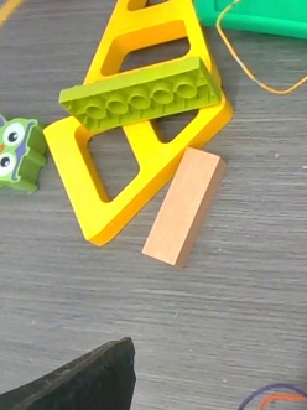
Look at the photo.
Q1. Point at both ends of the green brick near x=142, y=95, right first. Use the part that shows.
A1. x=216, y=76 and x=64, y=115

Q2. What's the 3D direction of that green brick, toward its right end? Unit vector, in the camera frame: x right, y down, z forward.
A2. x=0.87, y=-0.19, z=-0.46

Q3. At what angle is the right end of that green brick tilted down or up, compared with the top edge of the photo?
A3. Up by 15°

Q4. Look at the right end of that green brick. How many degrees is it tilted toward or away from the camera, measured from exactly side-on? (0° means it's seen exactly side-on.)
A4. Toward the camera by 26°

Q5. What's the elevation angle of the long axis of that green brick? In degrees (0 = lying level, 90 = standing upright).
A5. 2°

